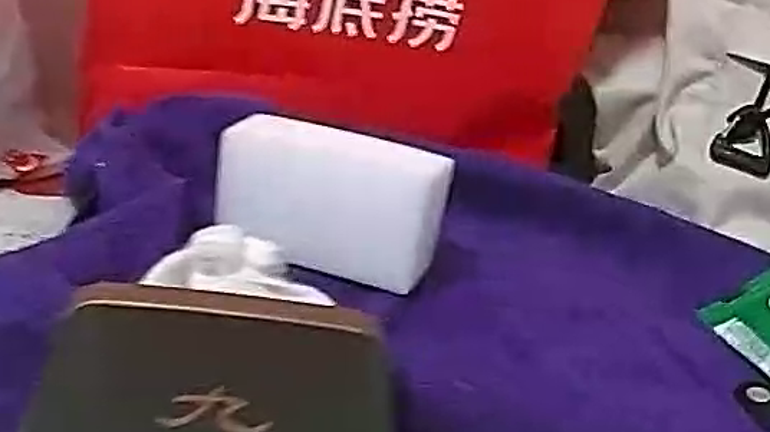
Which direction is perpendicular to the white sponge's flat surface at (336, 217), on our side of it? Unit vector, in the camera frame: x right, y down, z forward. [-0.29, 0.25, -0.92]
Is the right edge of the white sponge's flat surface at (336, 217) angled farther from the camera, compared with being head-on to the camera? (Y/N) N
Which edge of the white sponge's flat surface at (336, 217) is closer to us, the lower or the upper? The upper edge.
